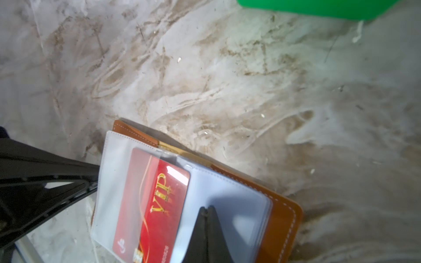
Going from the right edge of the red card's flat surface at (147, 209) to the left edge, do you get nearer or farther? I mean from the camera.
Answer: Farther
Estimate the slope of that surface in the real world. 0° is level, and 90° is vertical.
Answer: 1°
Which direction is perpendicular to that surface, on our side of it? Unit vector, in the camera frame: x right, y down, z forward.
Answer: (-0.35, -0.01, -0.94)
